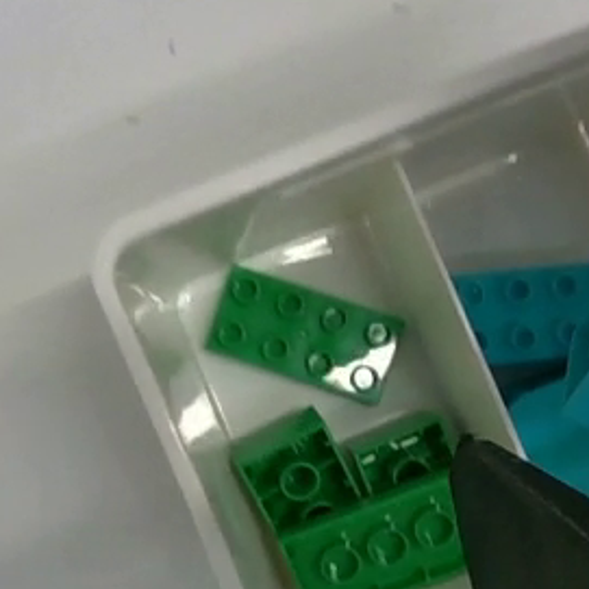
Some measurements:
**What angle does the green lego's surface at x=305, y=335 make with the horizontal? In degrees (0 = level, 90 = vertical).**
3°

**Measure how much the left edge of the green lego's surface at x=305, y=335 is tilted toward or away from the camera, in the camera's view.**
Toward the camera by 4°

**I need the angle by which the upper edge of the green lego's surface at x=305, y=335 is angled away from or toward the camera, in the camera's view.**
Away from the camera by 1°

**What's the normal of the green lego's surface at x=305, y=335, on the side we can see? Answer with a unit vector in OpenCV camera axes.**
(0.05, -0.06, -1.00)

